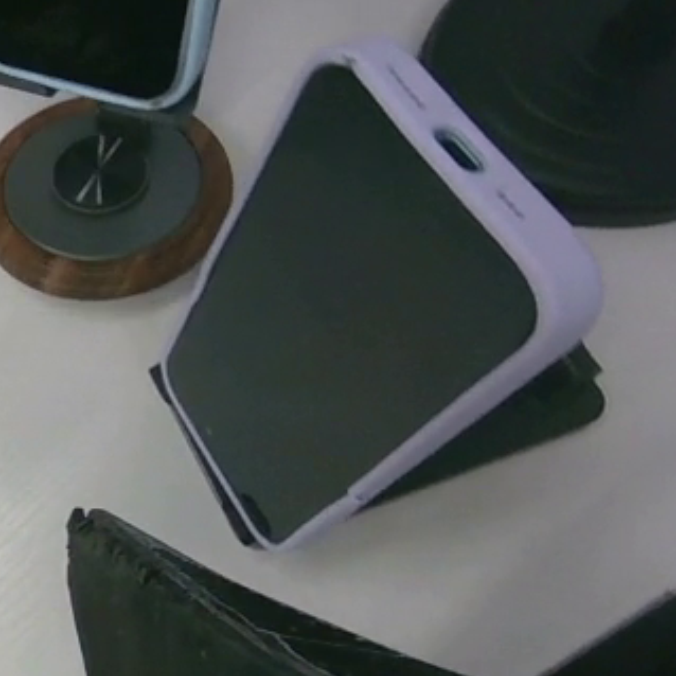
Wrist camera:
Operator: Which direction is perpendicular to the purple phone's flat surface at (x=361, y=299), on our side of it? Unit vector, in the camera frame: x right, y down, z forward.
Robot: x=-0.78, y=0.34, z=-0.53
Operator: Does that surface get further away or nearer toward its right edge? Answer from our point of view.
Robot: nearer
